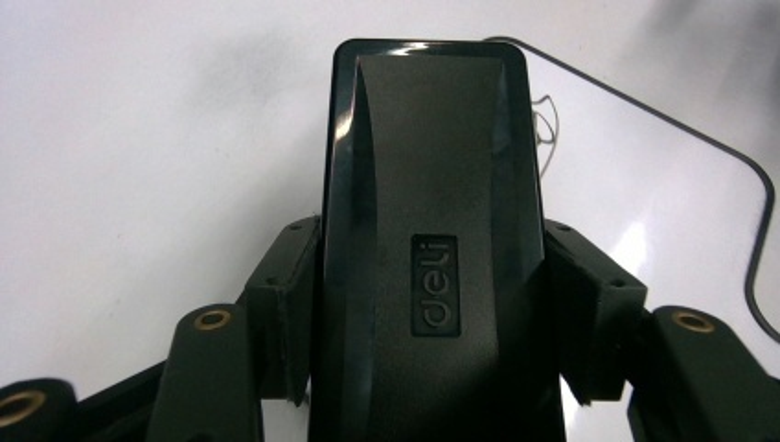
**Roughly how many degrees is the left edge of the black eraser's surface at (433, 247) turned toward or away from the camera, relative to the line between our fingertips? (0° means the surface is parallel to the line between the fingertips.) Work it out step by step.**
Normal (right, down, forward): (0.02, -0.28, -0.96)
Line between the fingertips: (1.00, 0.00, 0.00)
Result: 1° toward the camera

